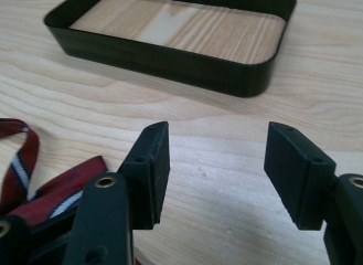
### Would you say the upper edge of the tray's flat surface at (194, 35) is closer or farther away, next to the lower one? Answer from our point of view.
farther away

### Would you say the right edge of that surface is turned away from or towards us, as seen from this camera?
towards

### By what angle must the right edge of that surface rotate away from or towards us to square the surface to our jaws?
turn it 6 degrees away from us

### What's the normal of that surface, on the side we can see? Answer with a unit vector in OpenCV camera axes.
[-0.15, -0.56, -0.82]

